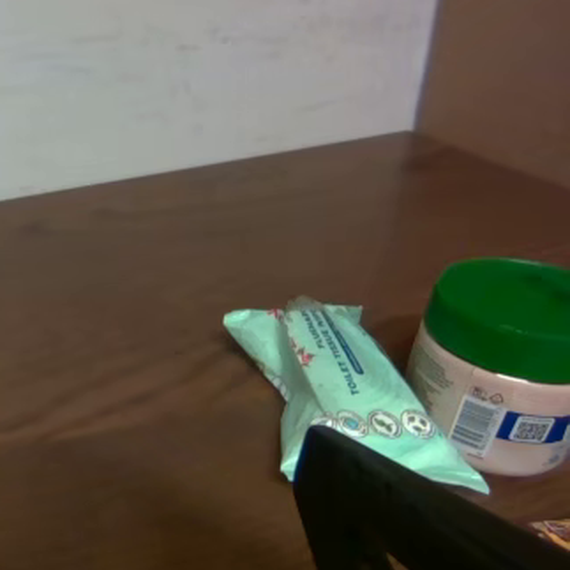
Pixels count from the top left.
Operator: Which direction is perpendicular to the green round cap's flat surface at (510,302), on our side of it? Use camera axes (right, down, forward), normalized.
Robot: [0.11, -0.83, -0.55]
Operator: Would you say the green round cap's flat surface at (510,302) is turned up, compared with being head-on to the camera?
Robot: yes
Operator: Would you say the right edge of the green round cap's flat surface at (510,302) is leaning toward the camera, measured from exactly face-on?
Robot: no
